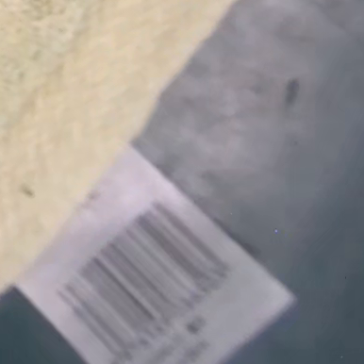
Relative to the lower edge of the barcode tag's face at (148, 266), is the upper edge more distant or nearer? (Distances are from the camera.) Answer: Nearer
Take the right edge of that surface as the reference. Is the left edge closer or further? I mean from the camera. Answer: Closer
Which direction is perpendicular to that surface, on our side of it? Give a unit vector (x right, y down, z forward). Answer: x=0.32, y=0.42, z=-0.85
